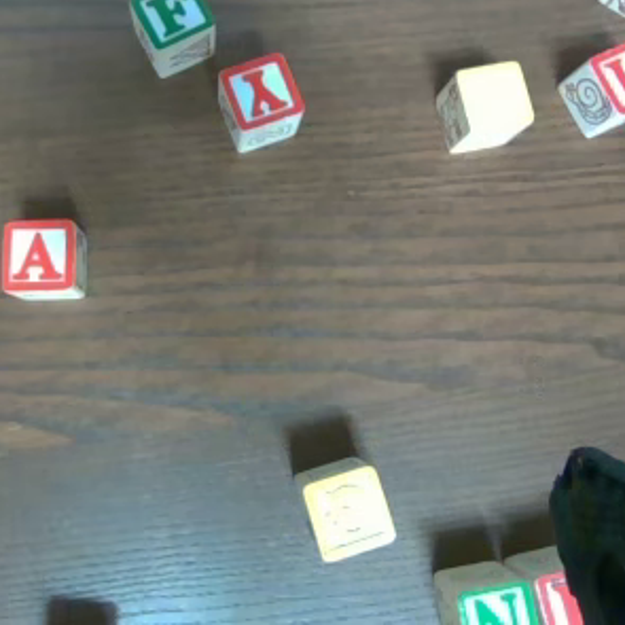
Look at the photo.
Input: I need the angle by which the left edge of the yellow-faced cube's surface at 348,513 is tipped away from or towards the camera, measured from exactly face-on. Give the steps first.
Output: Normal (right, down, forward): [0.15, -0.08, -0.99]
Result: 11° towards the camera
